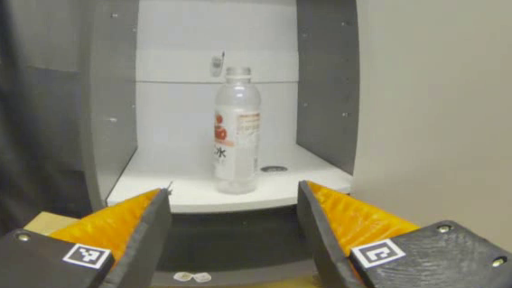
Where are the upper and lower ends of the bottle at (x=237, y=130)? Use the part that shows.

(x=240, y=67) and (x=232, y=193)

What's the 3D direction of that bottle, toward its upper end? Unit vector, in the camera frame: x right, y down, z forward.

(0.06, -0.95, -0.30)

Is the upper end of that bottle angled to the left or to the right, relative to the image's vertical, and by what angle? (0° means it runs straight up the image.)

4° to the right

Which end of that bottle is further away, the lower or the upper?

the lower end

